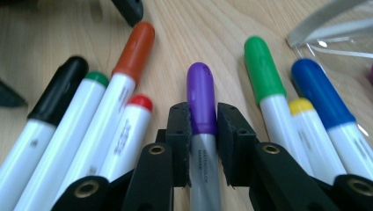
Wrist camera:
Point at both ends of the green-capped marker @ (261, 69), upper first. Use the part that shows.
(251, 37) and (270, 100)
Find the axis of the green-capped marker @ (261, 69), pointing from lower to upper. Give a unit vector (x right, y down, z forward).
(-0.10, -0.91, 0.41)
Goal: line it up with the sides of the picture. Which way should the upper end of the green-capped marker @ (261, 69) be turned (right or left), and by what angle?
turn it 17° right
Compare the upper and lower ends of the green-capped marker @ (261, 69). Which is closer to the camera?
the lower end
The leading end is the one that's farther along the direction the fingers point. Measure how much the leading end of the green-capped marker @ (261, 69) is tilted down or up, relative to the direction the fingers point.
49° up
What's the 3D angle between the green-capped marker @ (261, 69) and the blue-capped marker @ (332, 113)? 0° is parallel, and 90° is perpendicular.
6°
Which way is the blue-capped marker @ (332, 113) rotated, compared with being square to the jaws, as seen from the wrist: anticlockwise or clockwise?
anticlockwise
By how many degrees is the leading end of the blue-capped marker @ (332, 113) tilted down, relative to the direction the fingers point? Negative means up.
-47
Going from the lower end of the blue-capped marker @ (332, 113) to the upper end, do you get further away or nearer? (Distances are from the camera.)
further away
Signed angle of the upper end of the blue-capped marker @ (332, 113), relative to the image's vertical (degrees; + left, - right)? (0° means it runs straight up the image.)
30
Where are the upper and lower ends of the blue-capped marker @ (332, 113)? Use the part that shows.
(301, 58) and (371, 179)
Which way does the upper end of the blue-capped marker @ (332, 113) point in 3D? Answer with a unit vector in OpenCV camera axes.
(-0.19, -0.88, 0.43)
